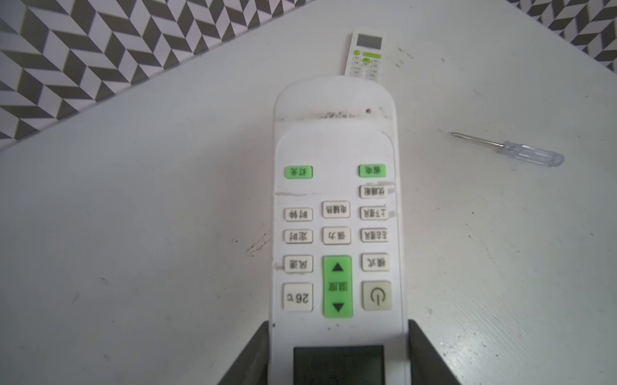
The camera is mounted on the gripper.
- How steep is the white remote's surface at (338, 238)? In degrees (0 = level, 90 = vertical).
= 10°
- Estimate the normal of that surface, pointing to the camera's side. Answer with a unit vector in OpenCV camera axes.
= [-0.10, -0.26, -0.96]
